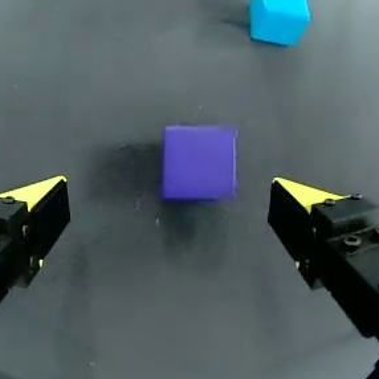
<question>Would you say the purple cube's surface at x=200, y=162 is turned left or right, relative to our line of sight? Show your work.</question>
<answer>Normal (right, down, forward): (0.12, -0.02, -0.99)
Result: Right</answer>
